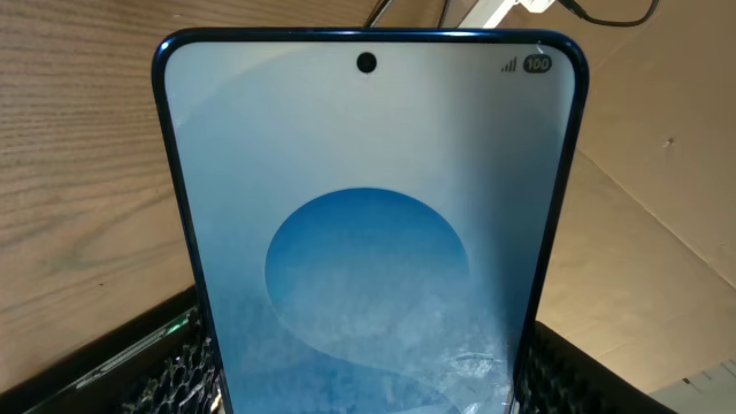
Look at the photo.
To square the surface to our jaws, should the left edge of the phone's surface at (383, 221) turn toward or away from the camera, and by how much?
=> Turn it 1 degree toward the camera
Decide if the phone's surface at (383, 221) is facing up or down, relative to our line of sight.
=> Down
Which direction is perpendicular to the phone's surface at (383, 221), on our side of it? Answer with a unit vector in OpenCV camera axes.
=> x=-0.02, y=0.36, z=-0.93
